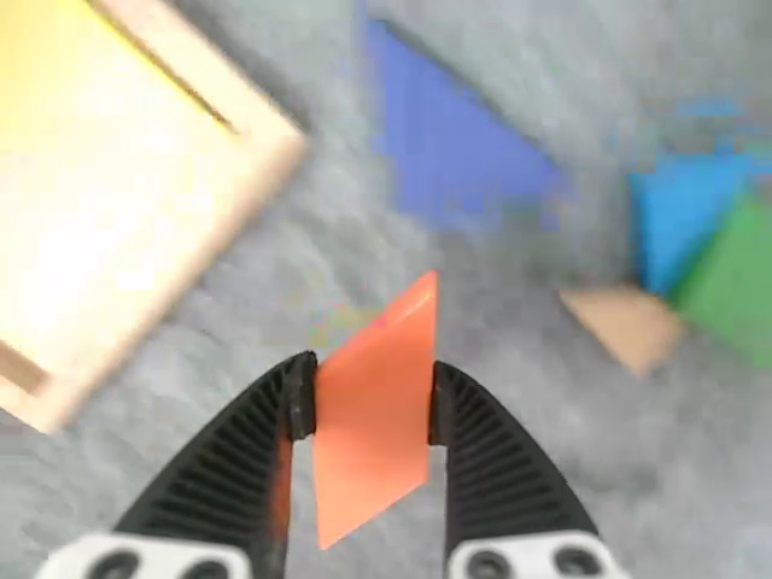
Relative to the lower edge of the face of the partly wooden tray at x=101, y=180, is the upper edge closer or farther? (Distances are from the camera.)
closer
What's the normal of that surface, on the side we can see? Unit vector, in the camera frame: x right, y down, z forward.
x=0.03, y=0.39, z=-0.92
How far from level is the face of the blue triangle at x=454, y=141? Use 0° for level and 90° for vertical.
1°
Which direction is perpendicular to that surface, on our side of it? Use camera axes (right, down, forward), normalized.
x=0.02, y=0.37, z=-0.93
